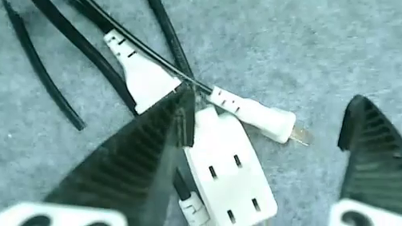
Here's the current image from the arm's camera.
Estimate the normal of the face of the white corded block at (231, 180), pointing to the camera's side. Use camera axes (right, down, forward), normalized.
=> [0.17, 0.21, -0.96]
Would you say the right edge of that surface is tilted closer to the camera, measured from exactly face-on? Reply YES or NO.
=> NO
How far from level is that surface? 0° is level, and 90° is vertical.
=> 5°
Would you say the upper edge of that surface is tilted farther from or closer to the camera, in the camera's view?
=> closer
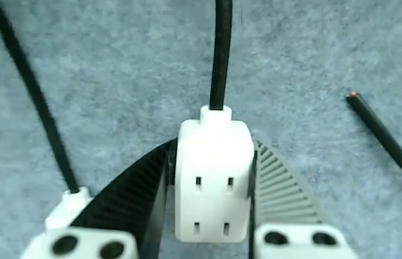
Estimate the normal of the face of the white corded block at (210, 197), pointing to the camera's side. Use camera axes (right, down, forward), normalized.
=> [0.01, 0.41, -0.91]
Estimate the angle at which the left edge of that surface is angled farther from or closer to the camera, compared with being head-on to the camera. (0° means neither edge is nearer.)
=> 3° closer
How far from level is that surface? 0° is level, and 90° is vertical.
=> 5°
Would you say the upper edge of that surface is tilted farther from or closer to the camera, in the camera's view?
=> closer
